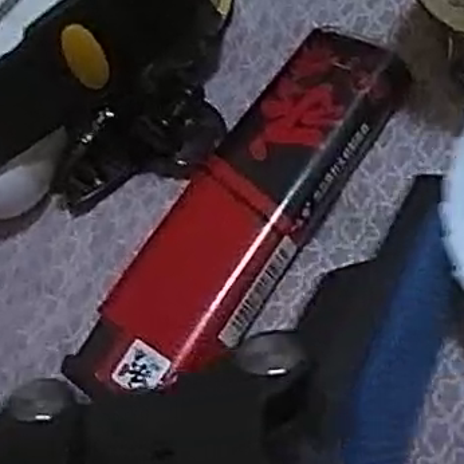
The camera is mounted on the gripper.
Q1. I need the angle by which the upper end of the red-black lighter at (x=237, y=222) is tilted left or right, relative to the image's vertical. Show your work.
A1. Ends: upper (x=379, y=40); lower (x=105, y=407)
Result: 37° right

